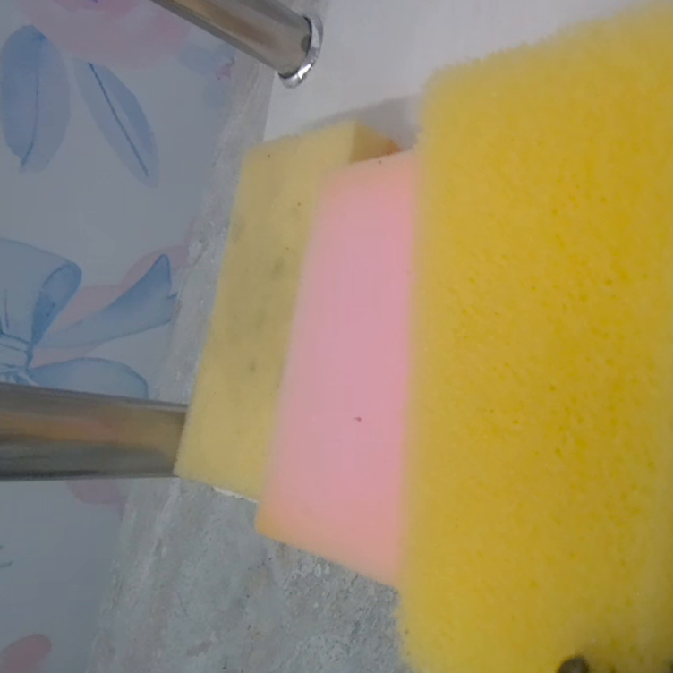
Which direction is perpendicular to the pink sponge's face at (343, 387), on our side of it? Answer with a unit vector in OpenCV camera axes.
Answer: (-0.84, -0.18, -0.51)
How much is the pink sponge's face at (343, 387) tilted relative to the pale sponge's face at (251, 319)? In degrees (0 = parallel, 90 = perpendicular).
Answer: 1°
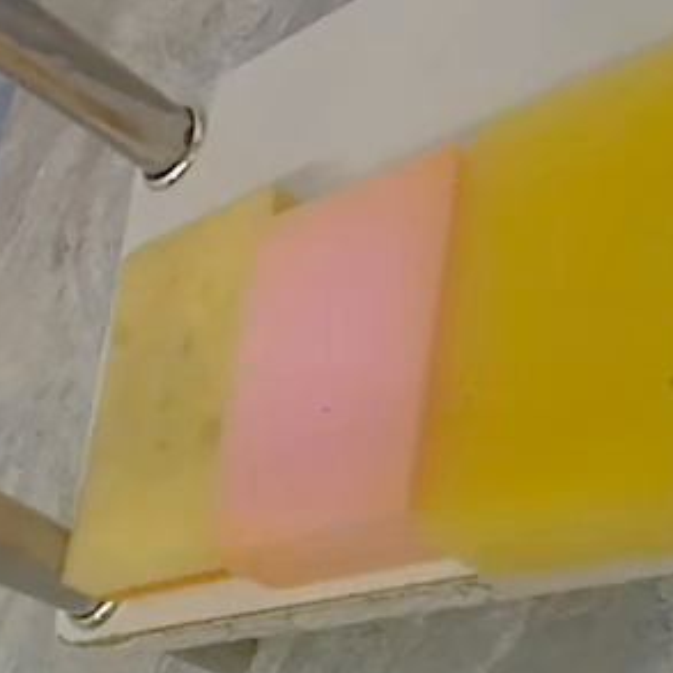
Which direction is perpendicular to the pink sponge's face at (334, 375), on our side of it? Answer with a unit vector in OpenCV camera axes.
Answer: (-0.65, -0.42, -0.63)
